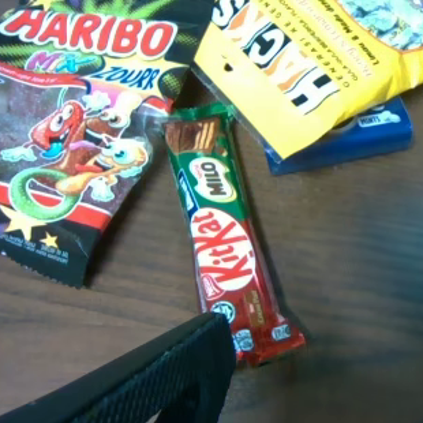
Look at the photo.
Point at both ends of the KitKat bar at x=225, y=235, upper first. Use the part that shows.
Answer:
x=189, y=108 and x=262, y=362
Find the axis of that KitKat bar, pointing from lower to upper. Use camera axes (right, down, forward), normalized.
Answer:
x=-0.22, y=-0.83, z=0.52
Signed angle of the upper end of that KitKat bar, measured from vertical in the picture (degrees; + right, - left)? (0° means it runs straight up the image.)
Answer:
-16
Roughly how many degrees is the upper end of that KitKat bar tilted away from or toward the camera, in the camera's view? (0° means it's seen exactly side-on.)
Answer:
30 degrees away
